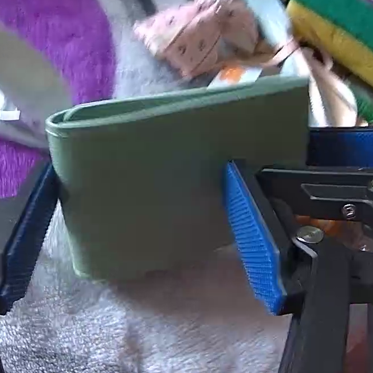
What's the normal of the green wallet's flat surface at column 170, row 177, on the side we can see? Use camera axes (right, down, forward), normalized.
(0.41, 0.39, -0.83)
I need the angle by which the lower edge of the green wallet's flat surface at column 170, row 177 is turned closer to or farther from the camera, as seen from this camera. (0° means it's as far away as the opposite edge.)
23 degrees farther from the camera
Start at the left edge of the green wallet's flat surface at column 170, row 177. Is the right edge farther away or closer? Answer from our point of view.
Farther away
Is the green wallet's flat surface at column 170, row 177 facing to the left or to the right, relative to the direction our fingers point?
To the right
